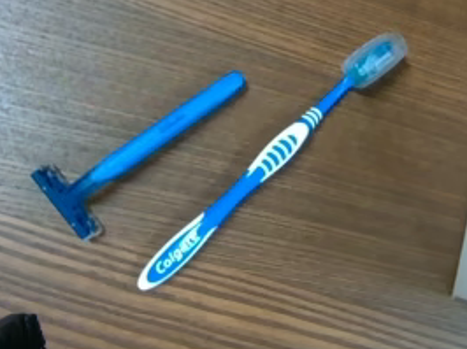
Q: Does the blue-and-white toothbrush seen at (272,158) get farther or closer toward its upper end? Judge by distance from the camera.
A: farther
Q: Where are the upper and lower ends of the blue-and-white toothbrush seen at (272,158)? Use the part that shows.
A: (398,32) and (141,290)
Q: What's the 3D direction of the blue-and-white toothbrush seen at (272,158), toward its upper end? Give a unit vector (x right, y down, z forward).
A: [0.70, -0.70, 0.10]
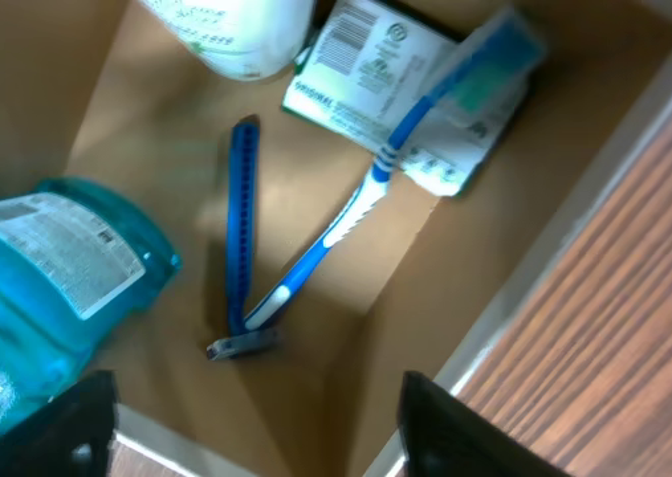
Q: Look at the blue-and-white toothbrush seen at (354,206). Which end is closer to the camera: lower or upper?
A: upper
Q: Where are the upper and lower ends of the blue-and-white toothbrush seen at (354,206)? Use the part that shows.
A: (514,9) and (222,369)
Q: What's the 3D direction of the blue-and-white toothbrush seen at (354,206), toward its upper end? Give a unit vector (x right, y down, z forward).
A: [0.58, -0.71, -0.41]
